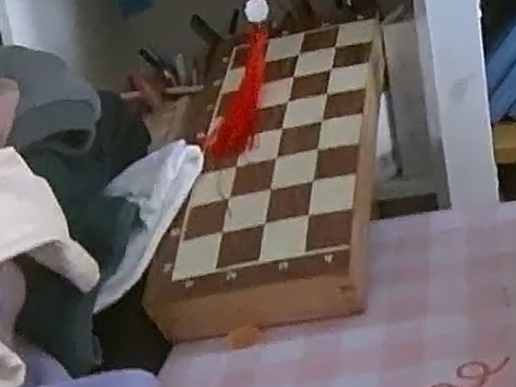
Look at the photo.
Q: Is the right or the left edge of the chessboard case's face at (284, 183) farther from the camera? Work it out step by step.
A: Normal (right, down, forward): (-0.33, -0.68, -0.66)
Result: Left
